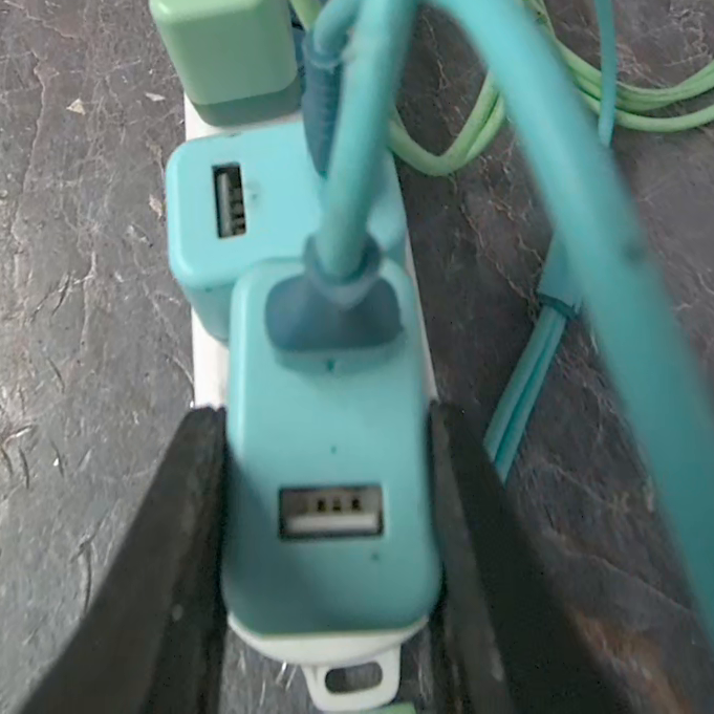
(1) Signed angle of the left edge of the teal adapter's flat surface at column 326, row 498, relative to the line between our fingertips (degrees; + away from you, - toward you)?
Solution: 1
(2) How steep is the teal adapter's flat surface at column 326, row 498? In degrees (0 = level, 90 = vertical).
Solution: 10°
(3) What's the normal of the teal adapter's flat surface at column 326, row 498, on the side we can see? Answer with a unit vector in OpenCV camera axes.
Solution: (0.03, 0.00, -1.00)
